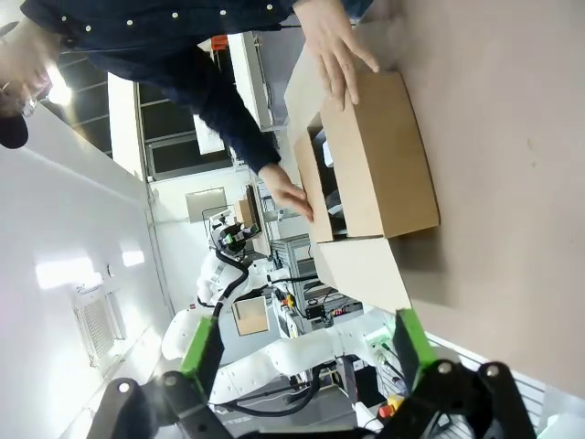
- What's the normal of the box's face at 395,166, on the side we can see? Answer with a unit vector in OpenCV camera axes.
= (0.23, -0.08, -0.97)
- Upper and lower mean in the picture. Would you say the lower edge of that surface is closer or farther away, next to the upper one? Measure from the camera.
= closer
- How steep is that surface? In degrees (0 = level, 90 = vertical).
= 90 degrees
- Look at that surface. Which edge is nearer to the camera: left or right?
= left
